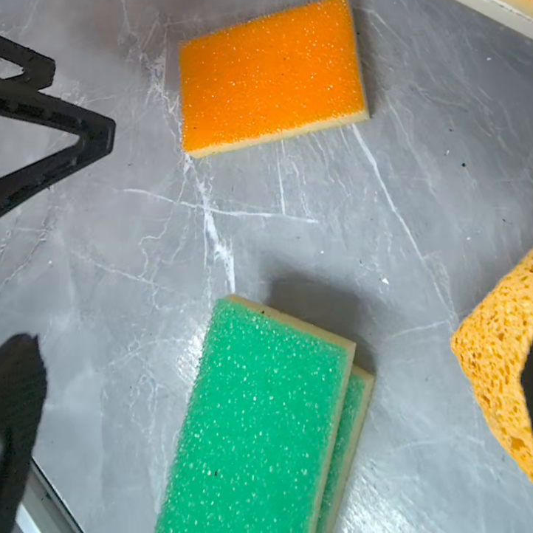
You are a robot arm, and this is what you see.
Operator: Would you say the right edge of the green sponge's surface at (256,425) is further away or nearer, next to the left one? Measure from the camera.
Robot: Nearer
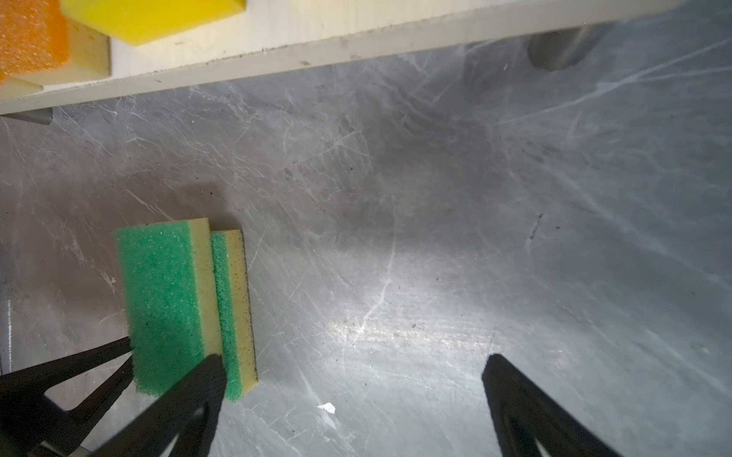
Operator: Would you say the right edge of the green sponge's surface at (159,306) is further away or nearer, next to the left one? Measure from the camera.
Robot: Nearer
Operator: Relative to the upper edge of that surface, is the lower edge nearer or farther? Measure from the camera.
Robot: Farther
